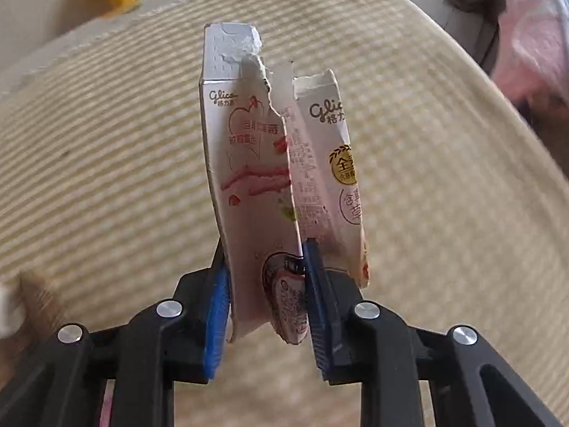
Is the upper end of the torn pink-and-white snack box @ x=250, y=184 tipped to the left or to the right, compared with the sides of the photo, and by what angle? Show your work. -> Ends: upper x=228, y=21; lower x=275, y=347
Result: To the left by 8°
